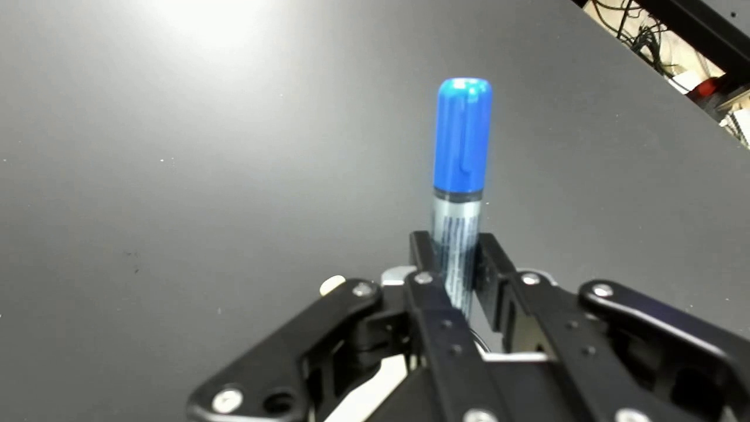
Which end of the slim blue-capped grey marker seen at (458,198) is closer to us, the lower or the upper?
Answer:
the upper end
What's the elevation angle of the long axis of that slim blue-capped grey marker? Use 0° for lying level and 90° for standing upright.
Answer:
33 deg
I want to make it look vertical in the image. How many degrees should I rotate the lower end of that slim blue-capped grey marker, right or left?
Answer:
turn it 3 deg right
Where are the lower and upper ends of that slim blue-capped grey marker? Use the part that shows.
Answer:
(453,315) and (464,78)
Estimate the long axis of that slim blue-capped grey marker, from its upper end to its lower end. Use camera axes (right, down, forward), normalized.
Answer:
(0.02, 0.95, 0.32)
